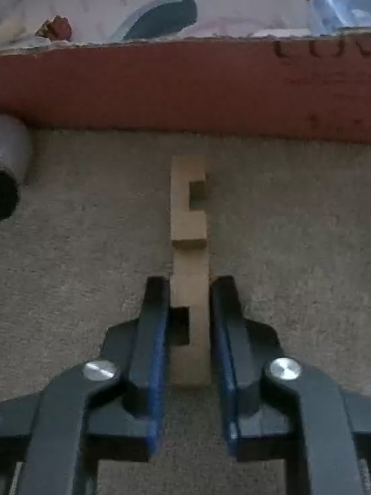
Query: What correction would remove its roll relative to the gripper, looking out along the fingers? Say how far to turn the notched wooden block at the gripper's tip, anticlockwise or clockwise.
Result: turn it clockwise by 4°
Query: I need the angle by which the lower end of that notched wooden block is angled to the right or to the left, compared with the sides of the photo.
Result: to the right by 3°
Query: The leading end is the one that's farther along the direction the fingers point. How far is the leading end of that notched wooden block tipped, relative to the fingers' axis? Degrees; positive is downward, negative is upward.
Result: -46
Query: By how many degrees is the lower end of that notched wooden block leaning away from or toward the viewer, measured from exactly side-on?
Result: toward the viewer by 18°
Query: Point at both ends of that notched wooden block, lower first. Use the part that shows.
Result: (197, 387) and (184, 155)
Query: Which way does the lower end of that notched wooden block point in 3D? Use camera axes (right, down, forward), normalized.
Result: x=0.05, y=0.94, z=-0.35
